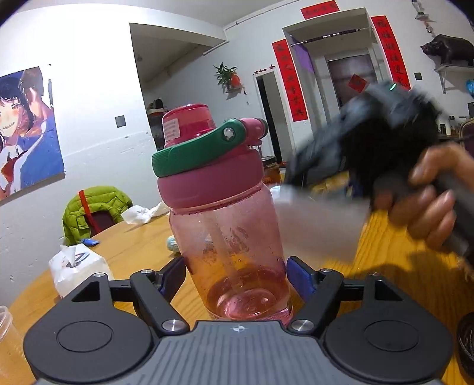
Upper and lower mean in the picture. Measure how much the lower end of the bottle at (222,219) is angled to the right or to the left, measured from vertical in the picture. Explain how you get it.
Ends: lower (257,333); upper (193,103)
Result: 16 deg right
